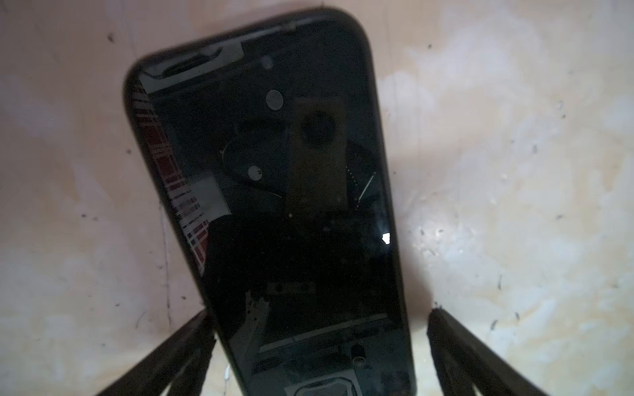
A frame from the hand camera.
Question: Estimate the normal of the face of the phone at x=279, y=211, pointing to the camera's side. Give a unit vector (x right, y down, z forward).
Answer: (-0.01, 0.24, -0.97)

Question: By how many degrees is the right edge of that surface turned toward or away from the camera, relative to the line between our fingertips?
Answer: 0 degrees

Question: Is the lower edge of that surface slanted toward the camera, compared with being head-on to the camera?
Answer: No

